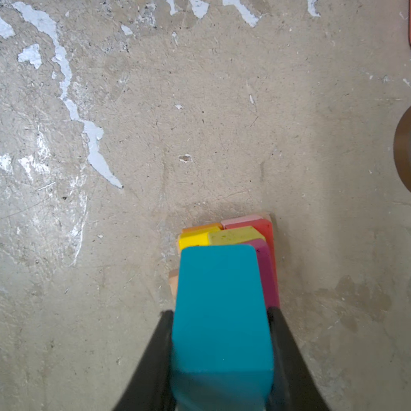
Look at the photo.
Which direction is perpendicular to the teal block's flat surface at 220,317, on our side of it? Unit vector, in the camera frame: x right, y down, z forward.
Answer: x=-0.03, y=-0.73, z=-0.68
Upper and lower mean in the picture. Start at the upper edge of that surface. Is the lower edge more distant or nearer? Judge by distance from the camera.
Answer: nearer
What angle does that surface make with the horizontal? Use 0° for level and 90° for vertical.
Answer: 54 degrees
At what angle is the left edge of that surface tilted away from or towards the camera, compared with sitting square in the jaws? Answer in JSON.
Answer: {"direction": "away", "degrees": 1}
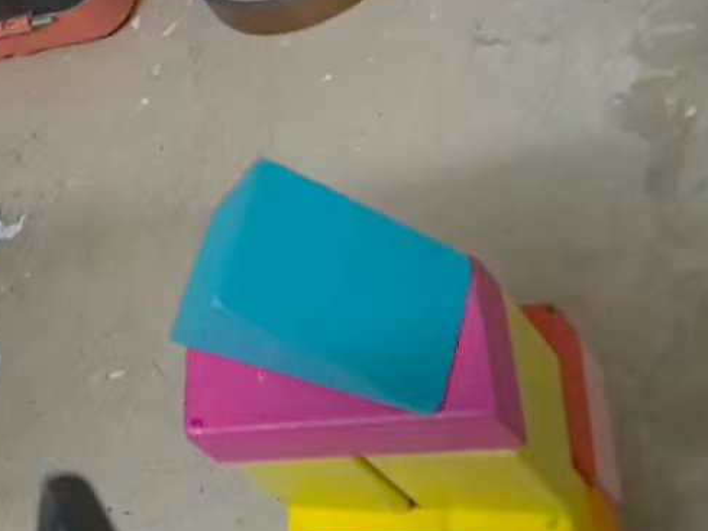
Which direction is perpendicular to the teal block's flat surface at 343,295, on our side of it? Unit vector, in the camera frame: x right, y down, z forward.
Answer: x=0.35, y=-0.18, z=-0.92
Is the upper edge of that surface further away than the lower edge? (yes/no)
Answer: yes
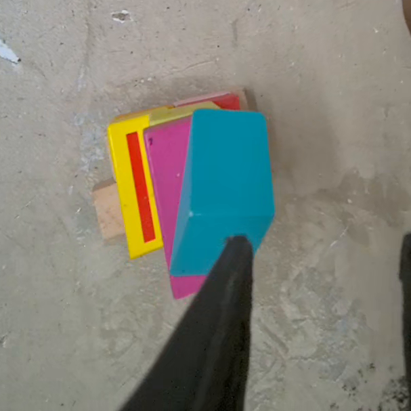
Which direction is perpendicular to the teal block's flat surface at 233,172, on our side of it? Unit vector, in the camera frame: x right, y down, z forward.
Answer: x=0.16, y=-0.30, z=-0.94
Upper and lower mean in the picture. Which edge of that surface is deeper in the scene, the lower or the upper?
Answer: upper
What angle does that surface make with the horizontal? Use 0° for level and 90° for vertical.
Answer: 33 degrees
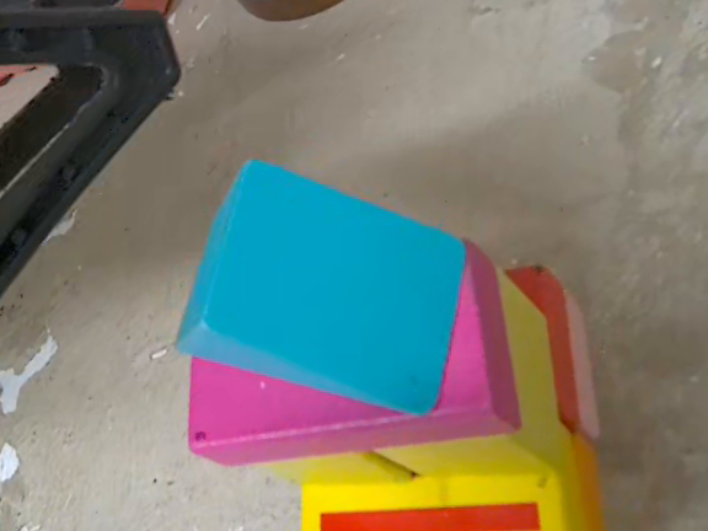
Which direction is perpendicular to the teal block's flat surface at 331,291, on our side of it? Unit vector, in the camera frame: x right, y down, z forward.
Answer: x=0.35, y=-0.15, z=-0.92
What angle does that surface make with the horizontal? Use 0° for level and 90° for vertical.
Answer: 50 degrees
